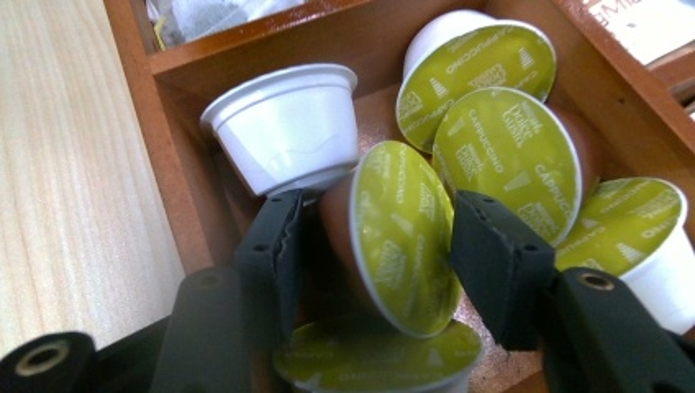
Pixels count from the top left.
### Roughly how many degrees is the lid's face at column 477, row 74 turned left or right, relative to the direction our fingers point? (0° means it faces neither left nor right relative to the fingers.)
7° right

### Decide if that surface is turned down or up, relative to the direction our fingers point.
Down

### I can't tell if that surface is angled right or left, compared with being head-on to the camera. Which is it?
Right

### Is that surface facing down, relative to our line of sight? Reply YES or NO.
YES

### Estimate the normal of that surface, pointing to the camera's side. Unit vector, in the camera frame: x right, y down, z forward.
[0.10, 0.74, -0.67]

